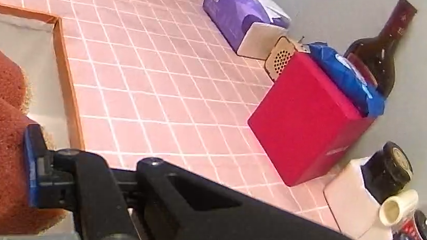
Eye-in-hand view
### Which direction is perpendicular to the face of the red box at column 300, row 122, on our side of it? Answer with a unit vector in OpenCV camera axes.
x=-0.69, y=0.04, z=-0.72

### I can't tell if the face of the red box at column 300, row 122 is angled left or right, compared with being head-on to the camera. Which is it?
Left

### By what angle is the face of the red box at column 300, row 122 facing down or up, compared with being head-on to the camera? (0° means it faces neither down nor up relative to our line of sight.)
Down by 4 deg

